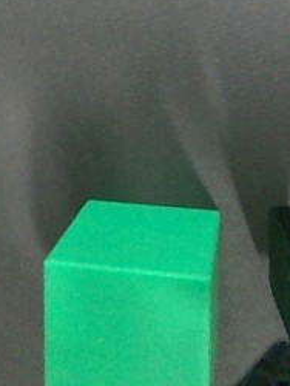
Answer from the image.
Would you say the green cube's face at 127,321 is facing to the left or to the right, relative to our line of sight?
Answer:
Left
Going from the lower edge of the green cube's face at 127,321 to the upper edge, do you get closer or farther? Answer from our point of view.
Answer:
Closer
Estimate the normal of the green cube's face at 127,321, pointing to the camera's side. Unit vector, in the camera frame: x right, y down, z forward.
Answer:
(-0.18, 0.32, -0.93)
